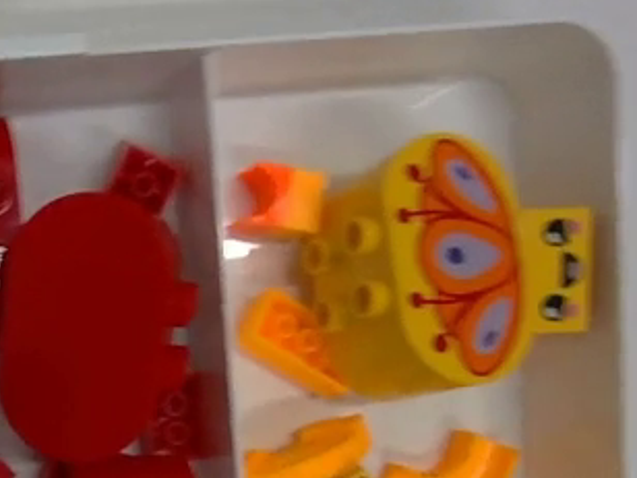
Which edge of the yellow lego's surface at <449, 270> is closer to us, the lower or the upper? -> lower
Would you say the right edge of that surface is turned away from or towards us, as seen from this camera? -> away
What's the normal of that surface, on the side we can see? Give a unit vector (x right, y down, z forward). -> [0.55, -0.31, -0.77]
